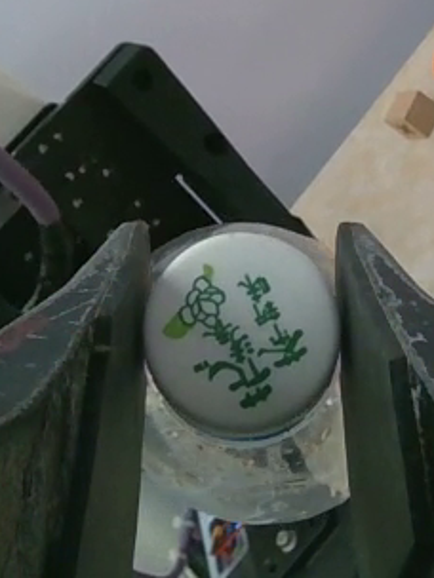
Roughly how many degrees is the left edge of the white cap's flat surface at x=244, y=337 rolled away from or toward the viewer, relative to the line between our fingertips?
2 degrees toward the viewer
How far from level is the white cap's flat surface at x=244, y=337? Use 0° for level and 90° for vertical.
65 degrees
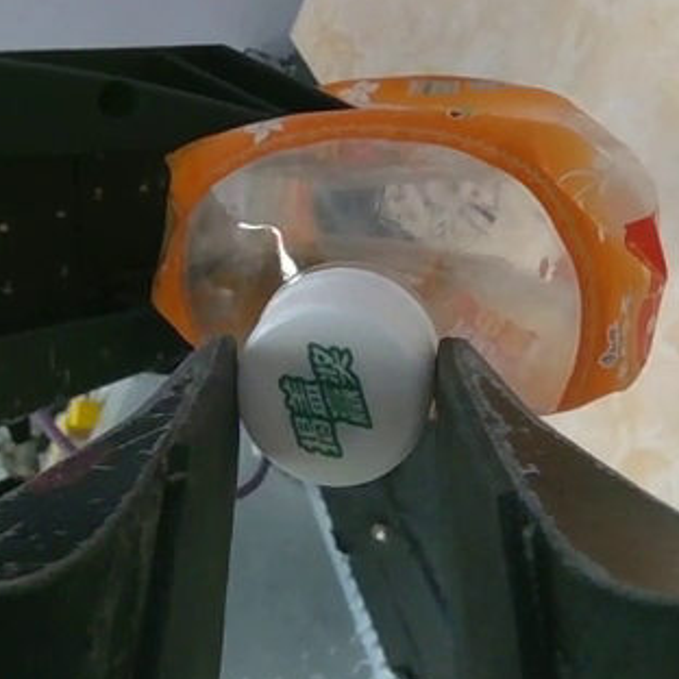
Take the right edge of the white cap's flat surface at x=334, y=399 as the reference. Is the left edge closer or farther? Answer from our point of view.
Farther
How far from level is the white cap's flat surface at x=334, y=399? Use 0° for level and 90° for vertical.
56 degrees
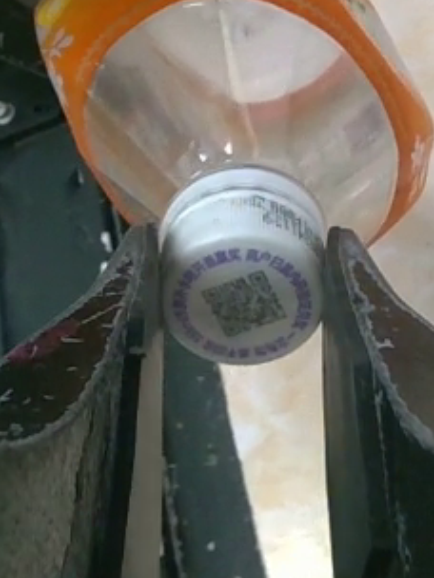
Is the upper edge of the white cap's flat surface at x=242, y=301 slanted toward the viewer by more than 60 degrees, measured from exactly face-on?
Nope
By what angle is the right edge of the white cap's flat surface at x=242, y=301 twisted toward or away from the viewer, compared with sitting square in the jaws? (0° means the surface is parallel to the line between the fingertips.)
2 degrees away from the viewer
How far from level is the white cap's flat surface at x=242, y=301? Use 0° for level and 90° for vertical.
60 degrees
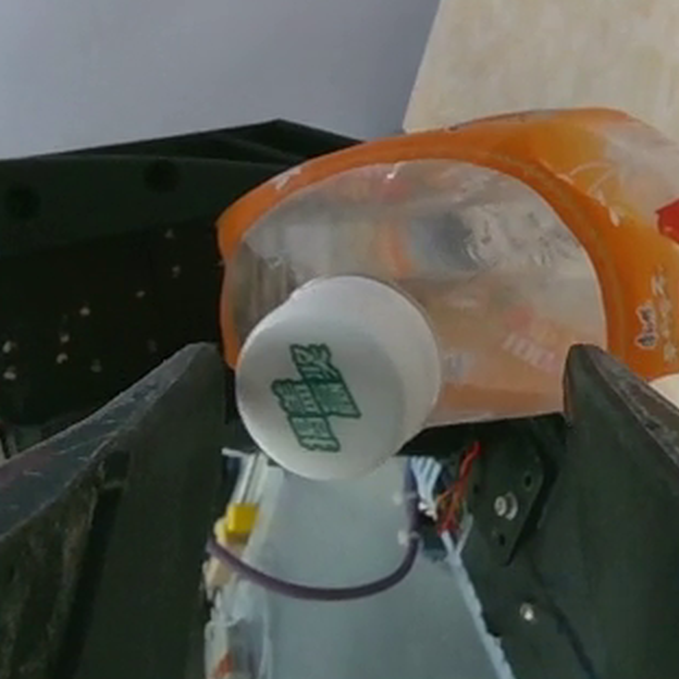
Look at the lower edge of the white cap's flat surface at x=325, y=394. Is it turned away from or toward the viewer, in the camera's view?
Away from the viewer
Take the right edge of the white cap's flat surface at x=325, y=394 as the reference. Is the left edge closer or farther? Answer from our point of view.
Farther
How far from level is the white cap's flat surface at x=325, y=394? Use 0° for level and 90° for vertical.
55 degrees
